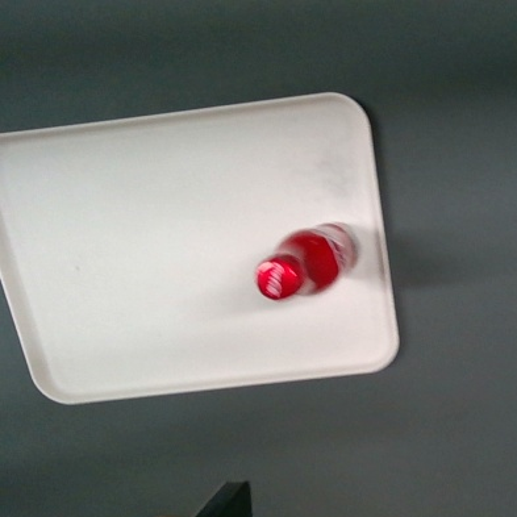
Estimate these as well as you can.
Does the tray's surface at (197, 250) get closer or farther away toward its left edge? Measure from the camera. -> farther away
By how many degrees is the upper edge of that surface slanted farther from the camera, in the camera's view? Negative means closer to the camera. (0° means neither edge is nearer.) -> -7
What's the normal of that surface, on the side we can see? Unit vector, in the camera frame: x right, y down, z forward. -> [-0.31, 0.13, -0.94]
